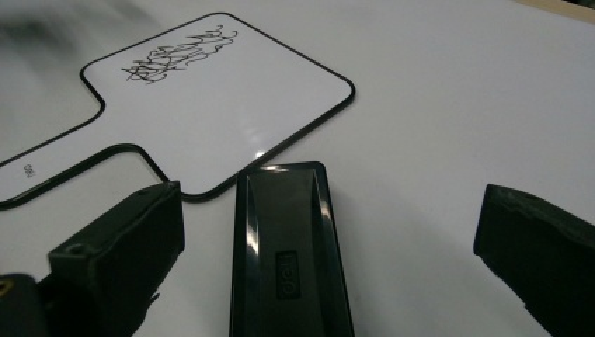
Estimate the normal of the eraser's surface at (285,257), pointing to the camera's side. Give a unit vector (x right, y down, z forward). [-0.05, -0.61, -0.79]
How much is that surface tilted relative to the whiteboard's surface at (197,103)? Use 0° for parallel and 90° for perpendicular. 1 degree
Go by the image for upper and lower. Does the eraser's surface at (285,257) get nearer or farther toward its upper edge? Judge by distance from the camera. farther
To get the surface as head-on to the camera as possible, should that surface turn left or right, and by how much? turn it right by 5 degrees
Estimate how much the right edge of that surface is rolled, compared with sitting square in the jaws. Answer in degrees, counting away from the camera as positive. -3
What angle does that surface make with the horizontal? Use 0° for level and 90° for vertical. 1 degree
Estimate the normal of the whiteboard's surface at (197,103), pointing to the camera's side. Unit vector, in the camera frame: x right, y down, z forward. [-0.04, -0.62, -0.79]
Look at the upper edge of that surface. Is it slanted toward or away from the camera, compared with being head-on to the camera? away
